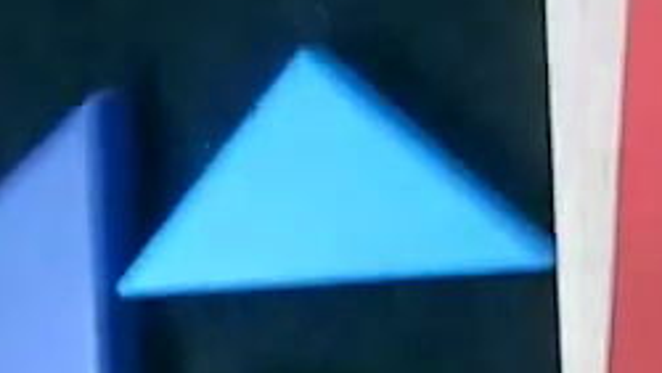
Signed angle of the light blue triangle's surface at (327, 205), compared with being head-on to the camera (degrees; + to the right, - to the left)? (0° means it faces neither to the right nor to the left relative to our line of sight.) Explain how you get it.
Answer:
Normal (right, down, forward): (-0.28, 0.25, -0.93)
Result: -17
